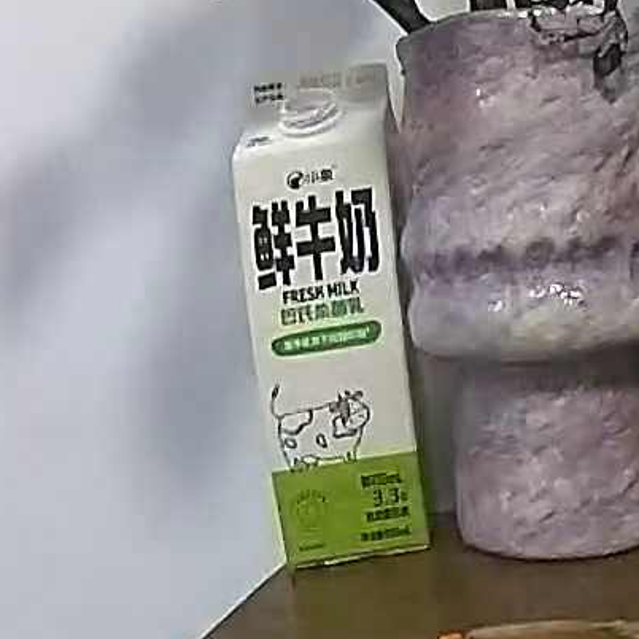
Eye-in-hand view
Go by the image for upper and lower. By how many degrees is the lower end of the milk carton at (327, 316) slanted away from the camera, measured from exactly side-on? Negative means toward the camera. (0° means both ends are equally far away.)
4
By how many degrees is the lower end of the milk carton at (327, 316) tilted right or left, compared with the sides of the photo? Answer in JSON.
{"direction": "right", "degrees": 7}
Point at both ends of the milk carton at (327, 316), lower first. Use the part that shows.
(362, 559) and (305, 74)
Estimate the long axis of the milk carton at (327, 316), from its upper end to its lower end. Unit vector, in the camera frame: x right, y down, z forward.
[0.15, 0.99, 0.07]
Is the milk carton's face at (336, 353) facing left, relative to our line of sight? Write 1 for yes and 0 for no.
1
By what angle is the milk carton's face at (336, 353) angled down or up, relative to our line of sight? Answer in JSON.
{"direction": "down", "degrees": 8}
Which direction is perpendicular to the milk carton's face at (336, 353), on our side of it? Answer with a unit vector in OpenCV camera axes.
[-0.18, 0.10, -0.98]
